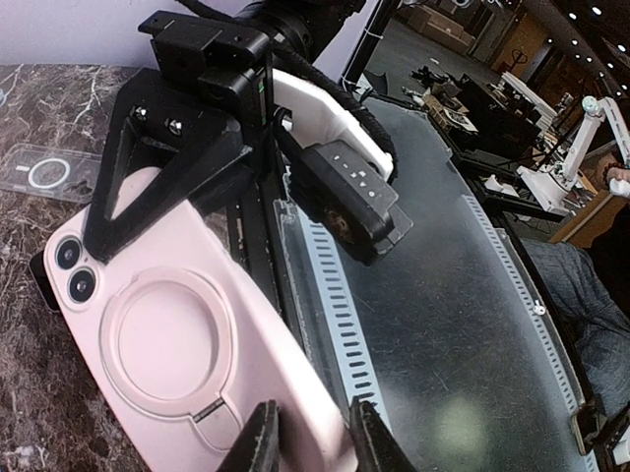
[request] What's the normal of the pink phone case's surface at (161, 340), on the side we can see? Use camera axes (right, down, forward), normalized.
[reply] [0.01, -0.37, -0.93]
